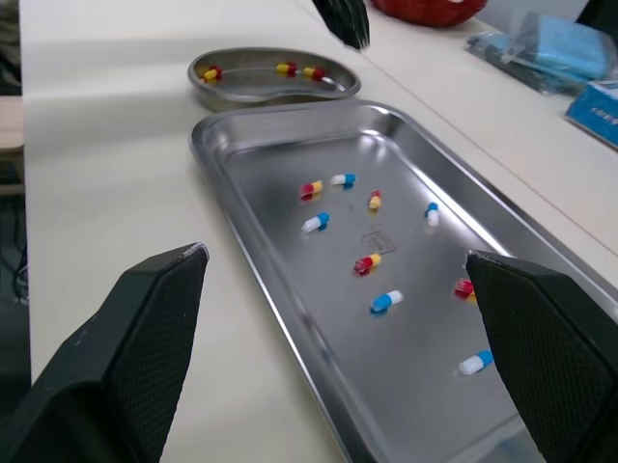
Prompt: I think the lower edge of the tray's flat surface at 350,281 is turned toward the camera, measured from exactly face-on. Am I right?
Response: Yes.

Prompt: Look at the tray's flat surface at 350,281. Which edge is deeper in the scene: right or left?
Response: The right edge.

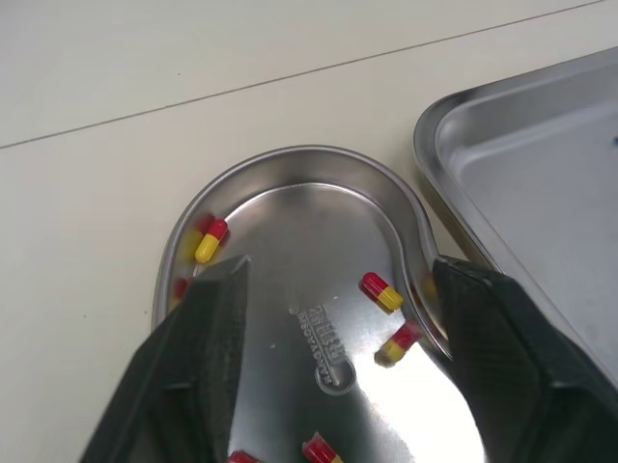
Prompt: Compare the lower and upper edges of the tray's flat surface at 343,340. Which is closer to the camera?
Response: The lower edge.

